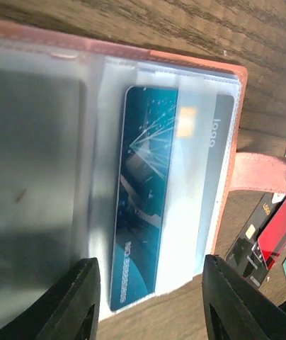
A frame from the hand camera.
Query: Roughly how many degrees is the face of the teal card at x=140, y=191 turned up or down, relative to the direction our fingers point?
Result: 2 deg up
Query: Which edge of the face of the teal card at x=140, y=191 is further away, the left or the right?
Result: The right edge
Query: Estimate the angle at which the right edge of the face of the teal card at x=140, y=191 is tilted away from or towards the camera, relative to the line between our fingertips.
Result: 36 deg away from the camera
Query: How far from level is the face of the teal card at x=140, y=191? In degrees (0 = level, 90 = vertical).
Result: 3 deg
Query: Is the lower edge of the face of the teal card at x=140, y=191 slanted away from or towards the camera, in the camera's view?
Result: Away from the camera
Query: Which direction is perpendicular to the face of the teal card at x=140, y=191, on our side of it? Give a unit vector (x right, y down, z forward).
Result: (0.57, 0.30, -0.76)
